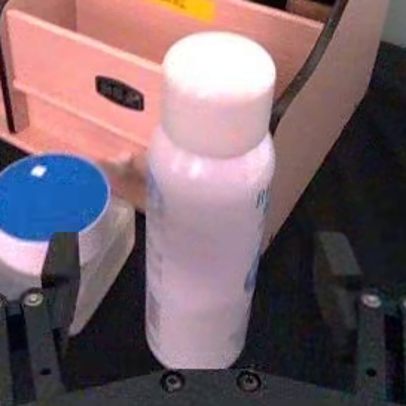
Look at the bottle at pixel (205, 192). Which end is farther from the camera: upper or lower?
The lower end.
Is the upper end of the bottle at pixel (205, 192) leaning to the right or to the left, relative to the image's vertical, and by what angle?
To the right by 4 degrees.
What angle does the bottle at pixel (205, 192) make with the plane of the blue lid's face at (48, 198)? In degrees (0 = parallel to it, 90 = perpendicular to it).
85 degrees.
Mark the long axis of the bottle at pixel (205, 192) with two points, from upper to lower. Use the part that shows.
(216, 32) and (193, 370)
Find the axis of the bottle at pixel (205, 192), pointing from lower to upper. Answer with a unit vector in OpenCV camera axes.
(0.05, -0.74, -0.67)
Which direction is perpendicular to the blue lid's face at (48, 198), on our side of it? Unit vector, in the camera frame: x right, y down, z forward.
(0.04, -0.68, -0.73)
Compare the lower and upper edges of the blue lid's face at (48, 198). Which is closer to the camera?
The lower edge.
